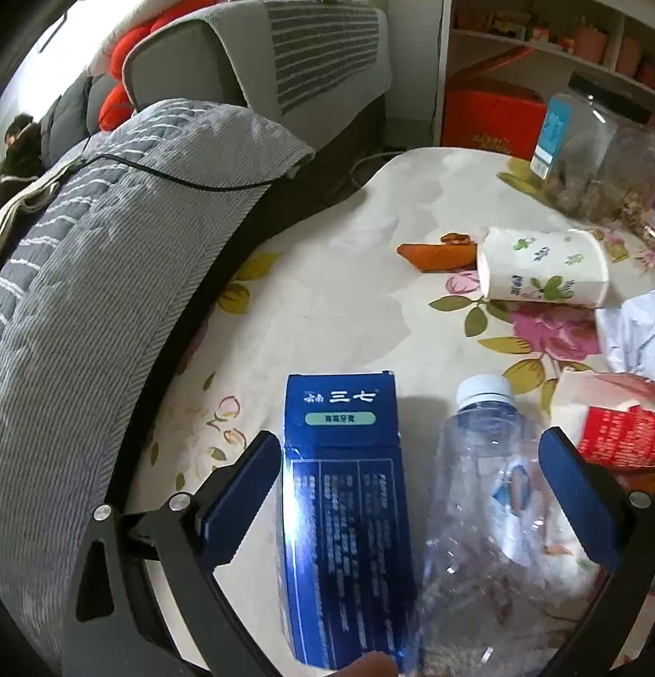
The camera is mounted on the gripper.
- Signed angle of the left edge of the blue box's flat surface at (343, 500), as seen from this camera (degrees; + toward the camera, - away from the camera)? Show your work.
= Normal (right, down, forward): x=-0.13, y=-0.58, z=-0.81
Result: -6
